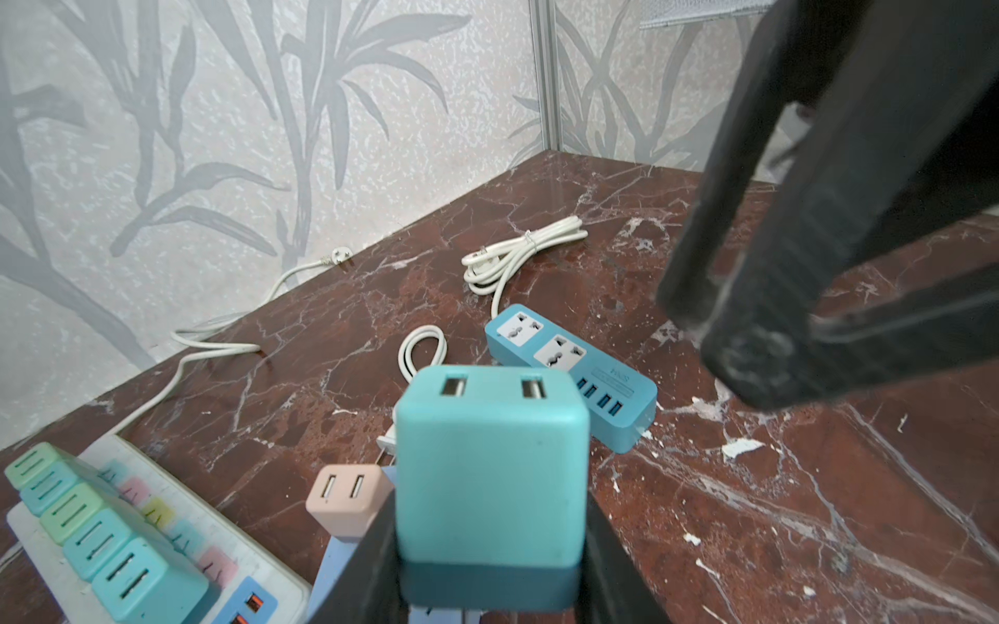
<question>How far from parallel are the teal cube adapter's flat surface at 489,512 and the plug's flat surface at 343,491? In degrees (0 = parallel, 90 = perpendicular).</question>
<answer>57 degrees.</answer>
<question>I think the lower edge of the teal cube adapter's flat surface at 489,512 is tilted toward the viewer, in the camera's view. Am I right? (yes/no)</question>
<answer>No.</answer>
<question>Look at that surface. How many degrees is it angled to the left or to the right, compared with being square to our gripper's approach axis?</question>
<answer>2 degrees left.</answer>
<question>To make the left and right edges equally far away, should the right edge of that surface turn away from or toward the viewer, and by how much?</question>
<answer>Turn it 3 degrees away from the viewer.</answer>
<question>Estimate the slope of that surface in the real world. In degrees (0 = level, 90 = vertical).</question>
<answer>58 degrees.</answer>
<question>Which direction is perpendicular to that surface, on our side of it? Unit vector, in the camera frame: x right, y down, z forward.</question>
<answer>[-0.01, 0.13, -0.99]</answer>
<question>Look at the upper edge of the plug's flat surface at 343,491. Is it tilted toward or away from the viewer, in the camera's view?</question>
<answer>Away.</answer>
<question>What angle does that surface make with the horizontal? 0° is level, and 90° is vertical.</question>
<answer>1 degree.</answer>
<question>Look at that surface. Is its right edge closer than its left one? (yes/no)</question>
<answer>Yes.</answer>
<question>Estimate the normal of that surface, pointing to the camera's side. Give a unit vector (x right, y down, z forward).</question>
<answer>[-0.18, -0.75, -0.64]</answer>
